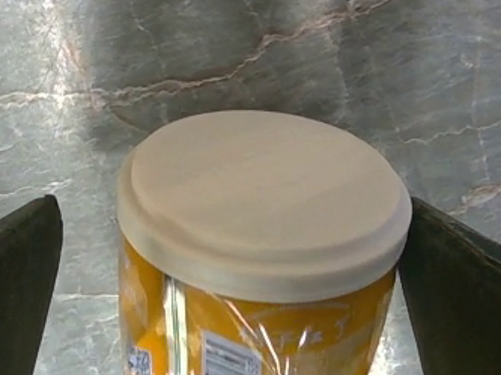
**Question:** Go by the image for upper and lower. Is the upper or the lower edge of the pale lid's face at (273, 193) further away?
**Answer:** Upper.

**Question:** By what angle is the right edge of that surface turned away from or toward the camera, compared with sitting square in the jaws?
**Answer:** Away by 2 degrees.

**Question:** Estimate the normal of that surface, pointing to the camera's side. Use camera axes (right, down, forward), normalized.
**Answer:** x=0.05, y=-0.82, z=-0.57

